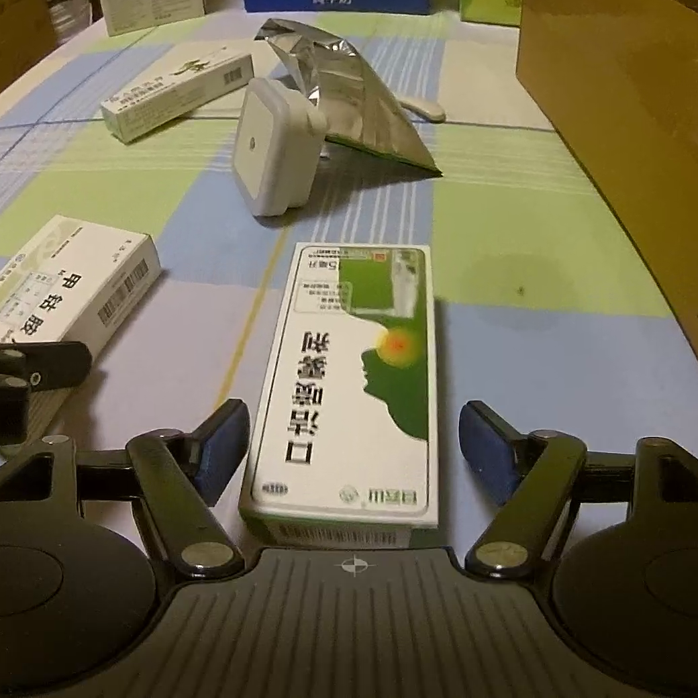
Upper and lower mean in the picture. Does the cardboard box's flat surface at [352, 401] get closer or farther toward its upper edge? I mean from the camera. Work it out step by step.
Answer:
Normal (right, down, forward): x=-0.04, y=-0.60, z=-0.80
Result: farther
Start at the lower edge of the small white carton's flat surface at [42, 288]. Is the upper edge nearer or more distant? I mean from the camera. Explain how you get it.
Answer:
Normal (right, down, forward): x=0.01, y=-0.61, z=-0.80
Result: more distant
